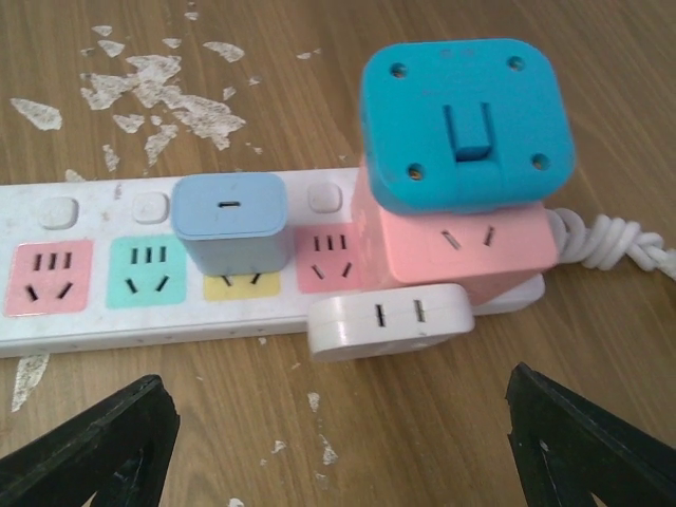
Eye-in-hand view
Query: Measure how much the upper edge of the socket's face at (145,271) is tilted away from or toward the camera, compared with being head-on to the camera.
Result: 19 deg away
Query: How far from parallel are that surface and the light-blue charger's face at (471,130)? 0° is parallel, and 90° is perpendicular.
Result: 8 deg
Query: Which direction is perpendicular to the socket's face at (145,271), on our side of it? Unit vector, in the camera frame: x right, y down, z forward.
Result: [0.08, -0.35, -0.93]
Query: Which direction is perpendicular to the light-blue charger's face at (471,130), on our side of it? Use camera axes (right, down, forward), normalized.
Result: [0.04, -0.23, -0.97]
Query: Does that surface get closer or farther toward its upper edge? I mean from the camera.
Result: farther
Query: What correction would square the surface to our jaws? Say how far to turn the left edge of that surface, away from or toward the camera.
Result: turn it 3 deg away from the camera
